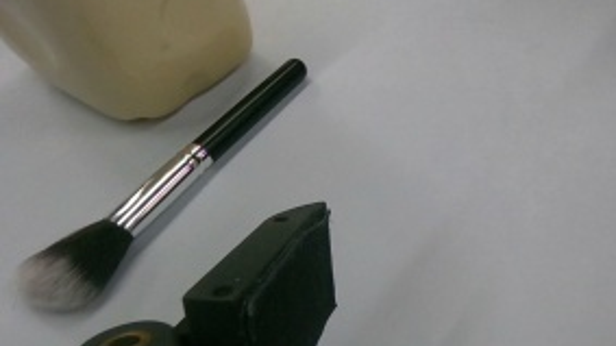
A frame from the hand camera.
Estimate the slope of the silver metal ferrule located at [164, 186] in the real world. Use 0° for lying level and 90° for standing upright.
2 deg
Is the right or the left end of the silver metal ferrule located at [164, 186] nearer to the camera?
the left end
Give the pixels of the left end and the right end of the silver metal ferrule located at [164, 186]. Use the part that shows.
[121, 226] and [203, 148]
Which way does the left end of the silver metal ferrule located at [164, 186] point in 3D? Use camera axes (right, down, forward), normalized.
(-0.58, 0.70, -0.43)
